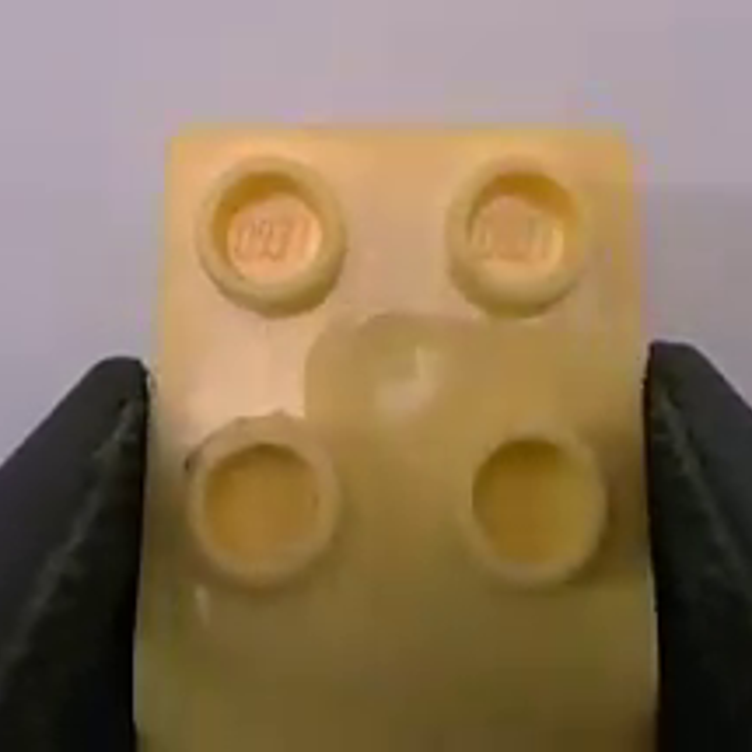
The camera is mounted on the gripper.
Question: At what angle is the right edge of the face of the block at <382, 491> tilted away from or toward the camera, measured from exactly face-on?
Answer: 0 degrees

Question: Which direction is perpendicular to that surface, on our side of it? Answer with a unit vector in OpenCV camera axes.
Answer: x=0.00, y=0.04, z=-1.00

